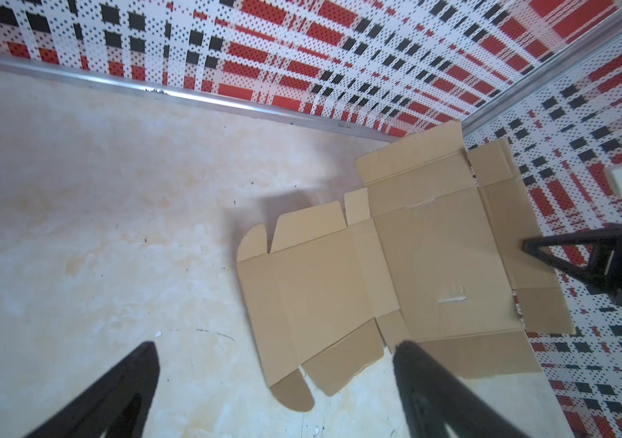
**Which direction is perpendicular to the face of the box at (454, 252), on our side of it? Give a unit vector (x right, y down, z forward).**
x=-0.25, y=0.00, z=-0.97

